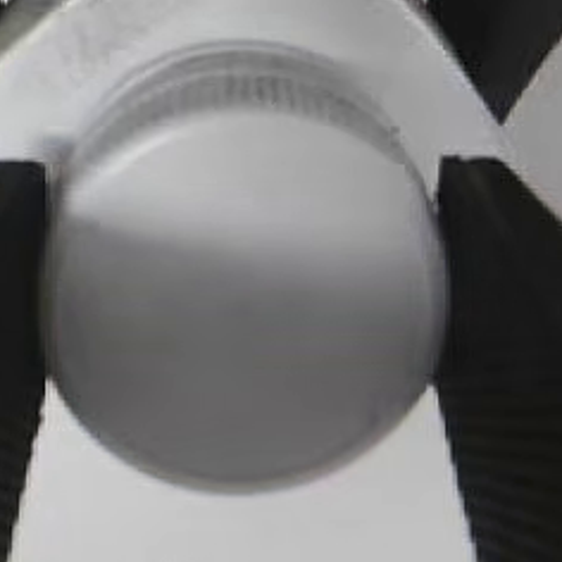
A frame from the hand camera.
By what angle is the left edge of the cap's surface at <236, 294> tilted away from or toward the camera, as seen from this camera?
Toward by 2°
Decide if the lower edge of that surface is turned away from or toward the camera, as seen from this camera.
Away
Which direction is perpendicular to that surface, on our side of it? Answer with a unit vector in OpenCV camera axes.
[0.06, 0.40, -0.91]
